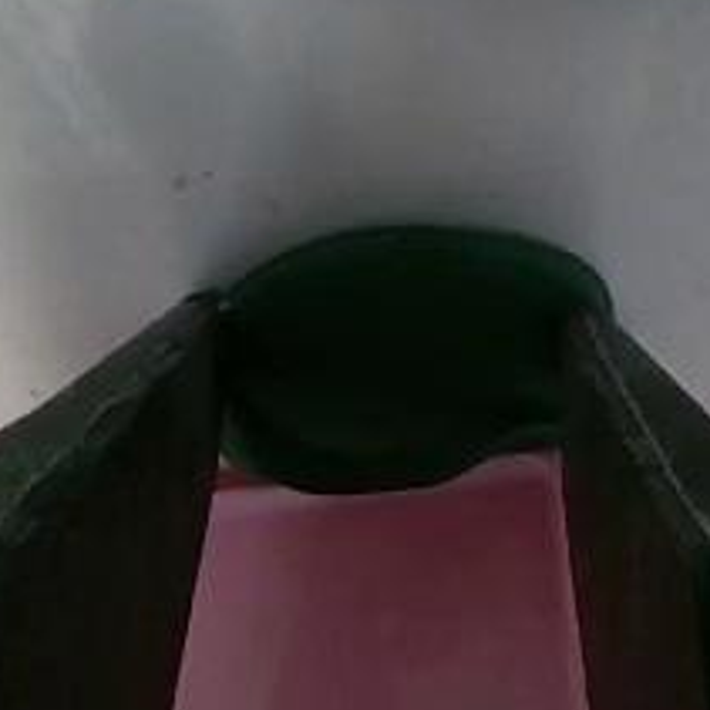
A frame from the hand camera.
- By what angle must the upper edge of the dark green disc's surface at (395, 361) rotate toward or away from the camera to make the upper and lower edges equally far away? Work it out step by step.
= Normal (right, down, forward): [-0.03, 0.66, -0.75]
Result: Turn it 42 deg away from the camera.
